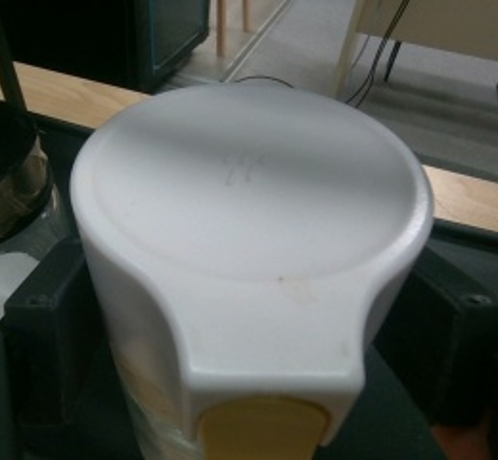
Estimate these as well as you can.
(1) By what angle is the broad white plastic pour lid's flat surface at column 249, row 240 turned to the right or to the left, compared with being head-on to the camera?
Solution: To the right by 7°.
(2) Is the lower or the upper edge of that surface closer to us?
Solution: The lower edge.
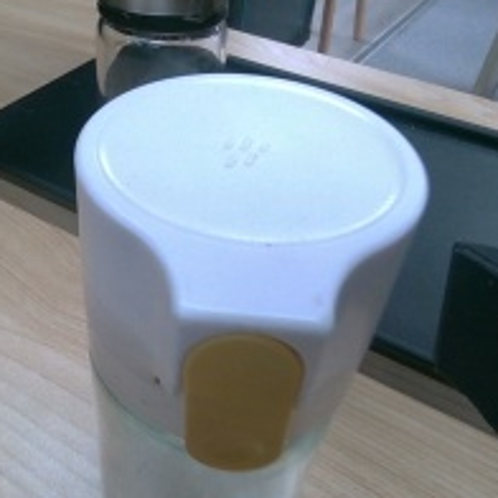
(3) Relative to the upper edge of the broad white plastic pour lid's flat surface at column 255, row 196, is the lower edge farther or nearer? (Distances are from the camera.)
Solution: Nearer.
